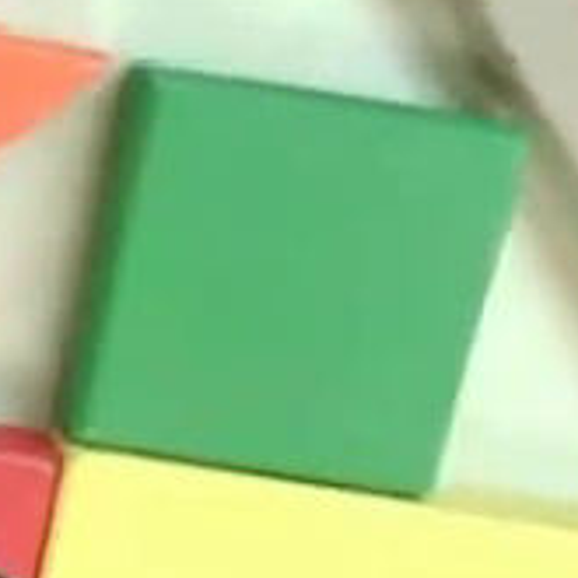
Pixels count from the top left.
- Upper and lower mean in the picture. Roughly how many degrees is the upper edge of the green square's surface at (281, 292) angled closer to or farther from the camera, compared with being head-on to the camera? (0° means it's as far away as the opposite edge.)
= closer by 13 deg
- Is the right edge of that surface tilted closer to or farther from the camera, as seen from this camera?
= farther
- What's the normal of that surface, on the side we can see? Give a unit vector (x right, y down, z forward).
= (0.29, 0.21, -0.93)
